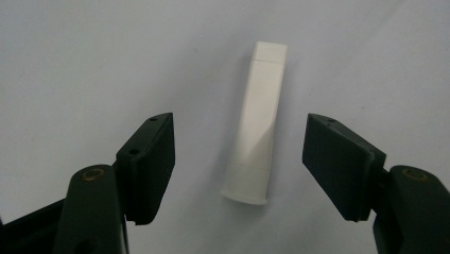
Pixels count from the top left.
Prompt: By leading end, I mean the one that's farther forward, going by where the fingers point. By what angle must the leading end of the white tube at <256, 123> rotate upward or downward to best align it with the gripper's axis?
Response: turn it 65° downward

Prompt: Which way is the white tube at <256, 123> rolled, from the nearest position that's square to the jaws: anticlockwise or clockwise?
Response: clockwise

